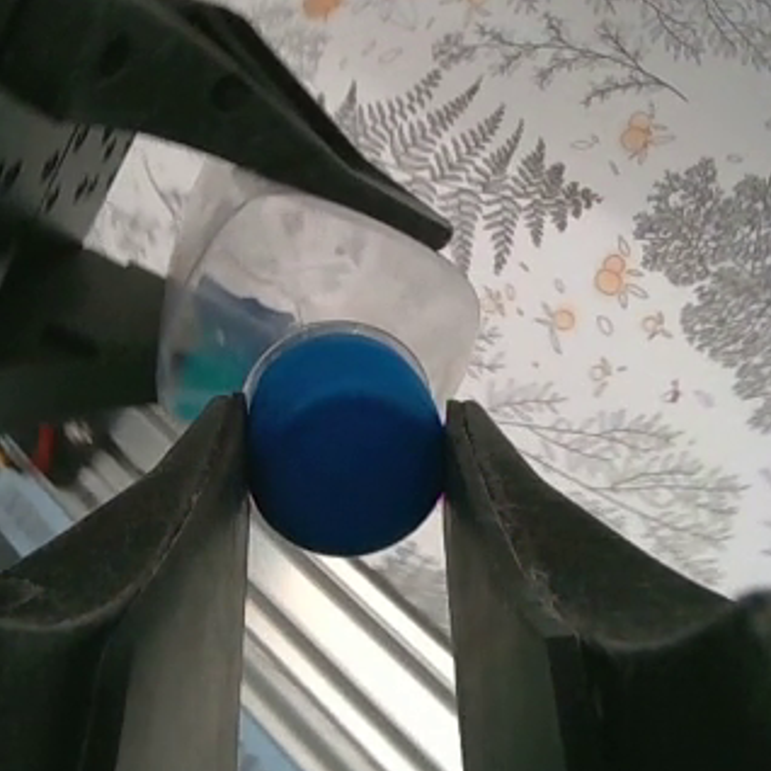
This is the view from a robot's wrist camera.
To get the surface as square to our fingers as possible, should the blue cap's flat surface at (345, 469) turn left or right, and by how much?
Turn it left by 7 degrees
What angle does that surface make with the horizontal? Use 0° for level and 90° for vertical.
40 degrees
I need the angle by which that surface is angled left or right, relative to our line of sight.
Right by 4 degrees
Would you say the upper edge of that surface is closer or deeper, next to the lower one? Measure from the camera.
Closer
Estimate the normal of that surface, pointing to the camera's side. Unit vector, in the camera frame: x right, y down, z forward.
[0.11, 0.26, -0.96]
